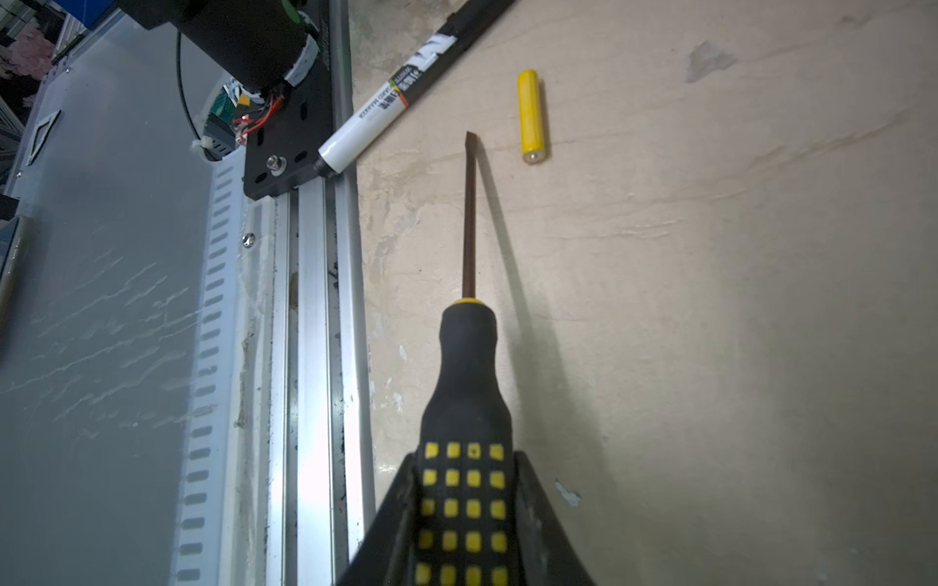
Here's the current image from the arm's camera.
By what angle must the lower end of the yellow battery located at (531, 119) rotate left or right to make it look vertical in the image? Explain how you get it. Ends: lower (534, 163); upper (527, 70)
Result: turn it left by 5 degrees
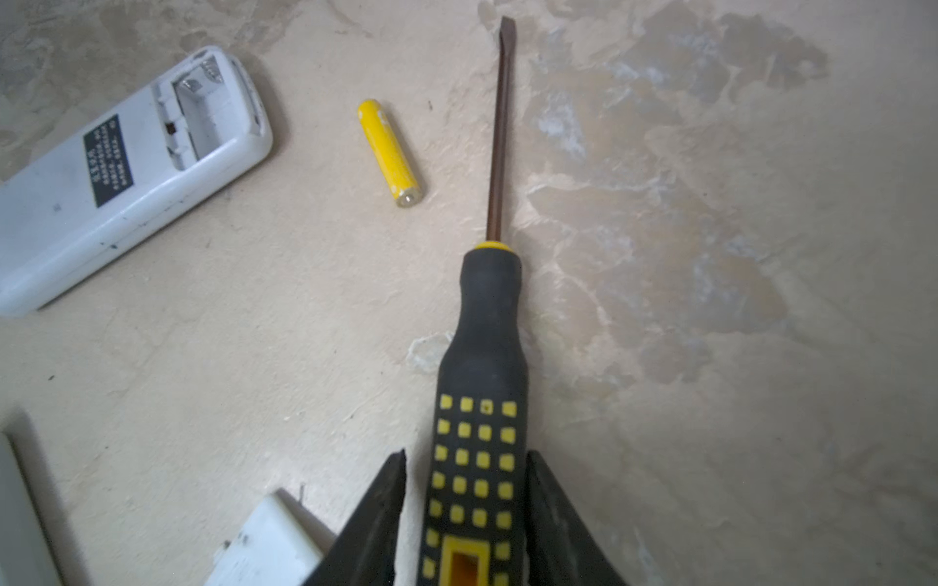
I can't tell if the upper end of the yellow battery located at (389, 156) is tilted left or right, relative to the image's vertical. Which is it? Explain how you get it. Ends: upper (364, 101); lower (412, 205)
Result: left
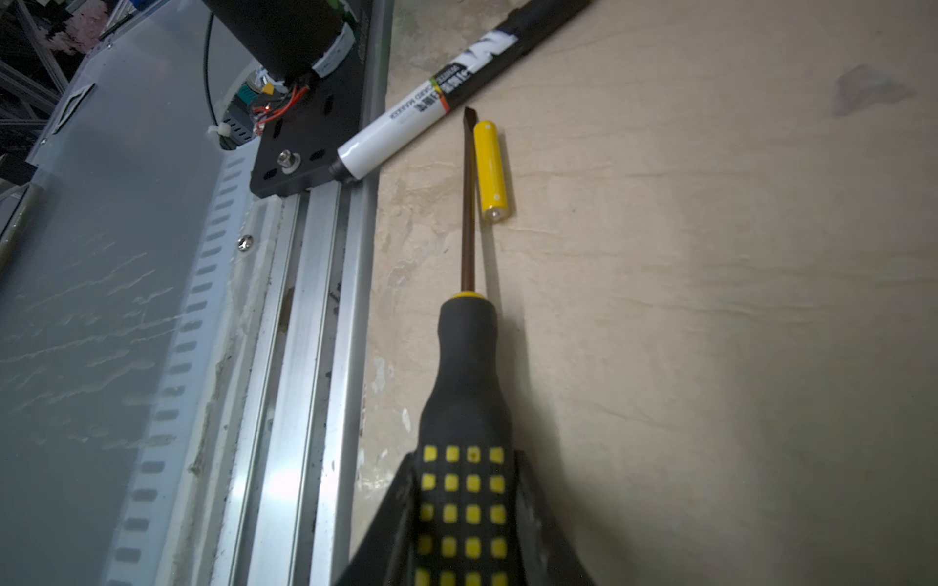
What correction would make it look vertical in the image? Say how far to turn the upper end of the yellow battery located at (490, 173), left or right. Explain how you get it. Ends: upper (484, 120); lower (495, 222)
Result: turn it right by 6 degrees
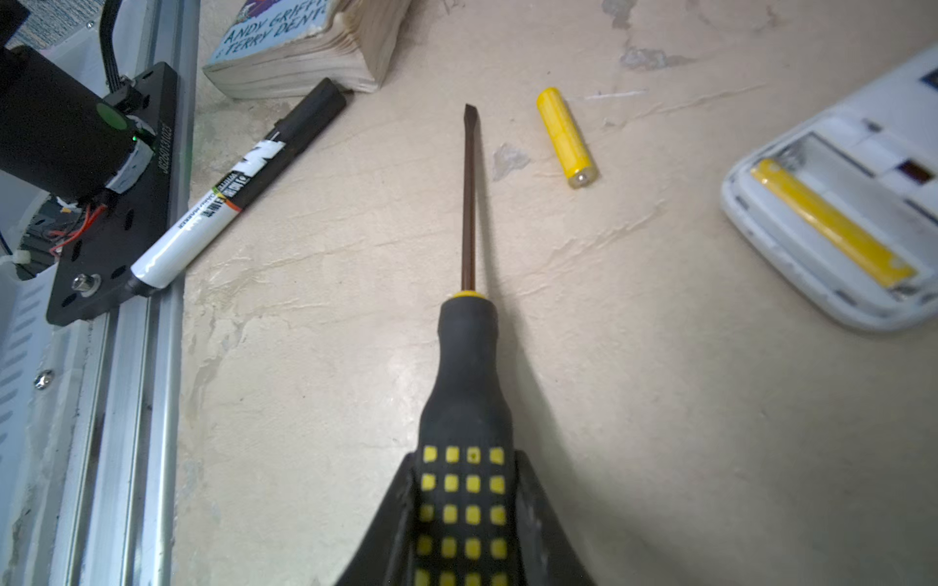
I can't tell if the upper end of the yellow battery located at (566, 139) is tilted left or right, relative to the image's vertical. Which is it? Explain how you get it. Ends: upper (545, 89); lower (585, 186)
Result: left
